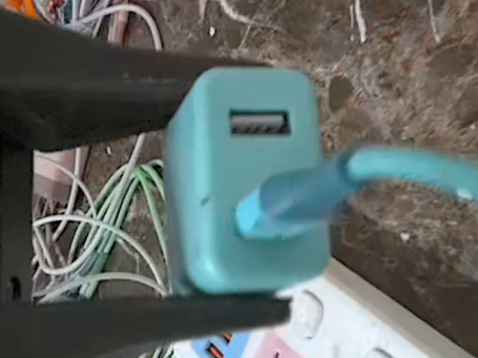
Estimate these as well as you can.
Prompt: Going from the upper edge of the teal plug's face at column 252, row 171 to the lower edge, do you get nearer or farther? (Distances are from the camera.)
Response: Nearer

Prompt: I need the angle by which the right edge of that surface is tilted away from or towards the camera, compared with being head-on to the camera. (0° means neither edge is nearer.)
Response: 13 degrees away

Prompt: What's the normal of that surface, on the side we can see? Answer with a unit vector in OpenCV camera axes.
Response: (0.20, -0.20, -0.96)

